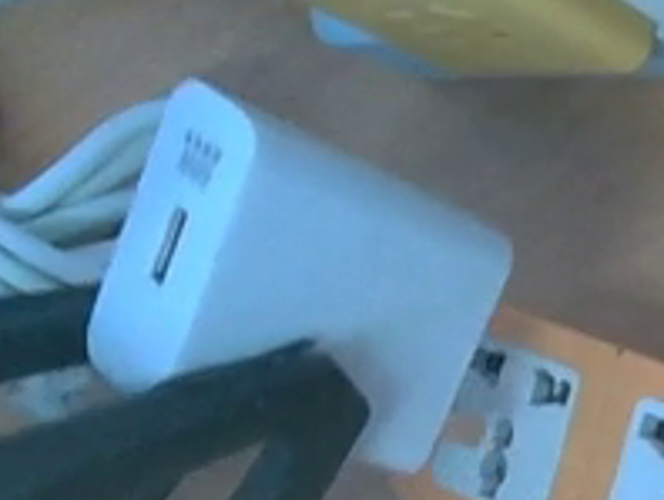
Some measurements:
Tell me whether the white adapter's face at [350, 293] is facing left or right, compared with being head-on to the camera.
right

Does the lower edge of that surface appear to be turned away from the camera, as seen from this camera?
yes

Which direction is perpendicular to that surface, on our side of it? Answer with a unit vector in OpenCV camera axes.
[0.40, 0.35, -0.85]

